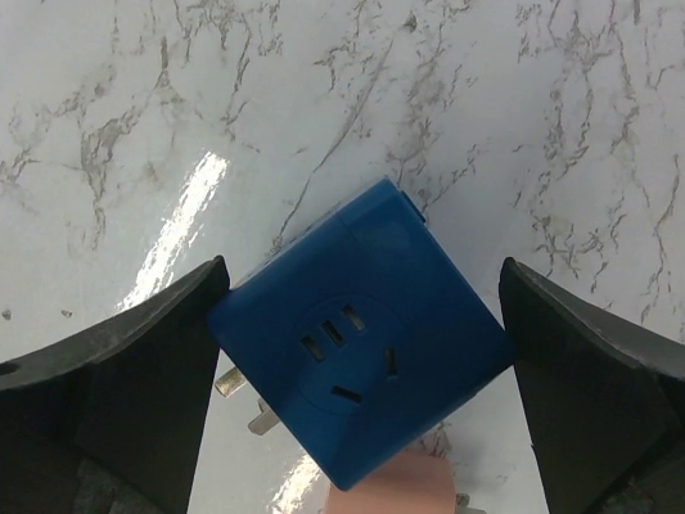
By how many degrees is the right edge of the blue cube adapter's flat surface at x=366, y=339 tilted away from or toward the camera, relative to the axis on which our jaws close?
0 degrees
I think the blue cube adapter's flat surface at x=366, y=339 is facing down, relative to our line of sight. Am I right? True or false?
true
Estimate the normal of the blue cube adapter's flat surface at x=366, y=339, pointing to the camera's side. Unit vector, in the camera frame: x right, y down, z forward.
(-0.05, 0.12, -0.99)
